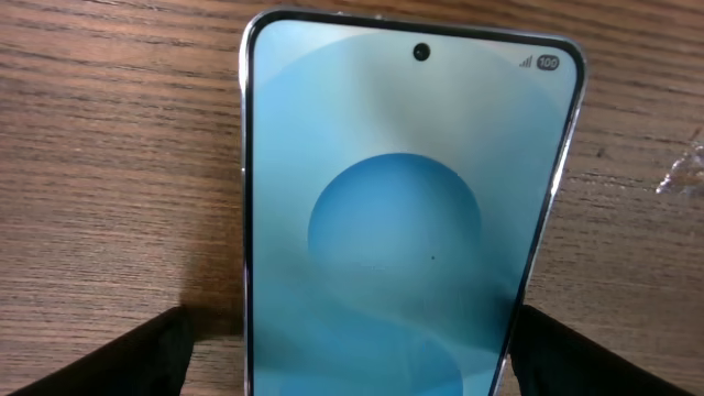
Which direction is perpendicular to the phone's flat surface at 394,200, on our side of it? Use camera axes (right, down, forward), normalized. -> x=0.05, y=0.30, z=-0.95
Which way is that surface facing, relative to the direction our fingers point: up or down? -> Up.
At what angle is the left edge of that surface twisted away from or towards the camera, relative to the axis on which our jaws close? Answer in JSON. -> {"direction": "towards", "degrees": 3}
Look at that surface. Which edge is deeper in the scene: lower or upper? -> Lower.
